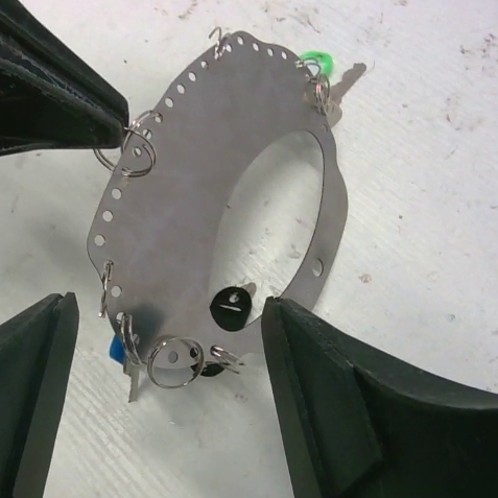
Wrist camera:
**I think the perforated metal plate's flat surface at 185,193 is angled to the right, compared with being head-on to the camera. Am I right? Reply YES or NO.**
YES

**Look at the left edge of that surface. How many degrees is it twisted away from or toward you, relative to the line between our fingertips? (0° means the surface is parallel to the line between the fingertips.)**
35 degrees toward

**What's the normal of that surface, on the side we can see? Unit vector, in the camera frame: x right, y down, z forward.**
(0.70, -0.04, -0.71)

